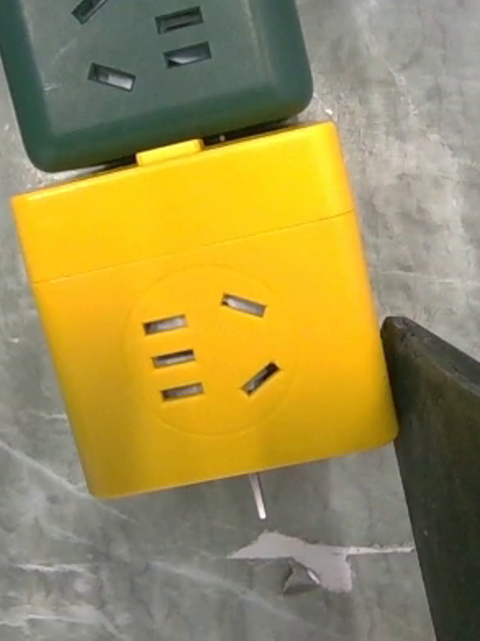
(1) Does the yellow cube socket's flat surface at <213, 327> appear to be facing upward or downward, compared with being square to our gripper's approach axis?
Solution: up
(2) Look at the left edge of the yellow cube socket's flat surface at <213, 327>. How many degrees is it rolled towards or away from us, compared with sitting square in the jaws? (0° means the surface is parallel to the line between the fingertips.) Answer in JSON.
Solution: {"direction": "away", "degrees": 5}
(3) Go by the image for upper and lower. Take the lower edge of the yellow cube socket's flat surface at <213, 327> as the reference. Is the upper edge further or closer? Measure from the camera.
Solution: closer
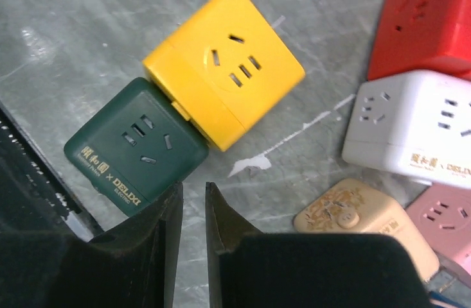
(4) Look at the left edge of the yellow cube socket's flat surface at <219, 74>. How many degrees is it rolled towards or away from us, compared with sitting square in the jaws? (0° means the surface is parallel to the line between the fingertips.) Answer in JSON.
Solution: {"direction": "towards", "degrees": 5}
